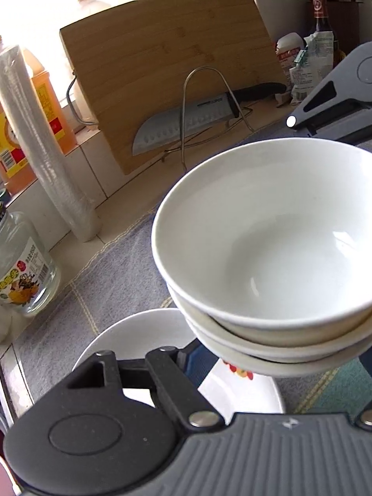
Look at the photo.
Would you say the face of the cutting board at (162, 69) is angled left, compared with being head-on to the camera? No.
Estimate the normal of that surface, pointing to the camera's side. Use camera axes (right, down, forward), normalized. x=0.41, y=0.18, z=-0.89
